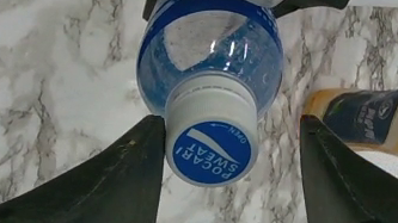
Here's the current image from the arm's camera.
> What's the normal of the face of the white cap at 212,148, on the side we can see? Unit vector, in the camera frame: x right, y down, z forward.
(0.05, 0.54, -0.84)
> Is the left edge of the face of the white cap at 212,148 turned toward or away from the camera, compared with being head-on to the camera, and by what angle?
5° toward
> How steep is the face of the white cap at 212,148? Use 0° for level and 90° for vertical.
35°
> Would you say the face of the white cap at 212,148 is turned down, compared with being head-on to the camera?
Yes
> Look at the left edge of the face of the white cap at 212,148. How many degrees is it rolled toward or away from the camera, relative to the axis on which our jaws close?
8° toward
